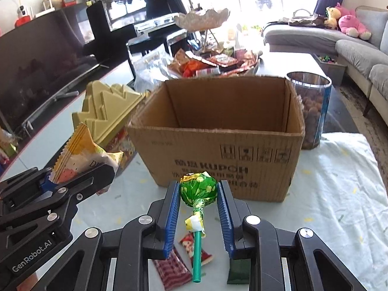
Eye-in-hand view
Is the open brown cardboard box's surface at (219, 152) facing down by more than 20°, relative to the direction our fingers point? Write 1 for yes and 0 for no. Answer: 1
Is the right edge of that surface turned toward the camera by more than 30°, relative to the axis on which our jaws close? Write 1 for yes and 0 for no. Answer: 0
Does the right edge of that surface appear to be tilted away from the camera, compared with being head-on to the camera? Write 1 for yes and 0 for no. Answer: 0
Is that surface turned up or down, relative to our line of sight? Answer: Down
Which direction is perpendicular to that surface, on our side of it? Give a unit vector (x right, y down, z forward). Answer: [-0.30, 0.71, -0.64]
